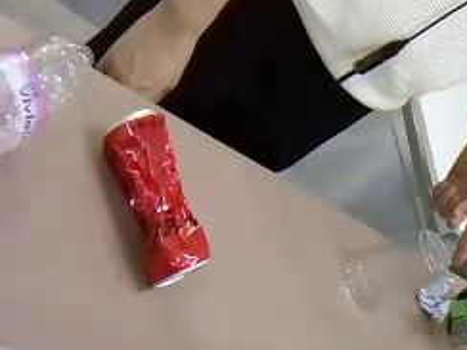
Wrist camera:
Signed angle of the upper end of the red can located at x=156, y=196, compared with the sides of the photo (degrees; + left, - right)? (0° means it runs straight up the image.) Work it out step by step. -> Ends: upper x=129, y=115; lower x=187, y=275
Result: 20
